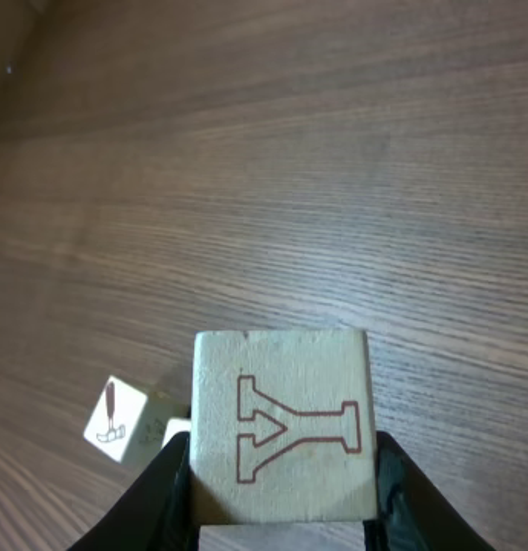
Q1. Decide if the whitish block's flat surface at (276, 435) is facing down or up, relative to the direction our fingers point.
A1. Up.

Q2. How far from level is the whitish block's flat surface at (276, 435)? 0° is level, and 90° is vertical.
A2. 32 degrees.

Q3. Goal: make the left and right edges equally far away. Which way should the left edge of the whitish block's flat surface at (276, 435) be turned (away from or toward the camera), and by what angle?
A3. Turn it 1 degree away from the camera.

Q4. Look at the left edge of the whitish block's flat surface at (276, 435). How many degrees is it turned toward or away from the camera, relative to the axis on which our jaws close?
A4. 2 degrees toward.

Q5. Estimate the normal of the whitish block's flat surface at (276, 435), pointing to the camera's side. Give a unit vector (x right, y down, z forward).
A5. (-0.01, -0.33, -0.94)

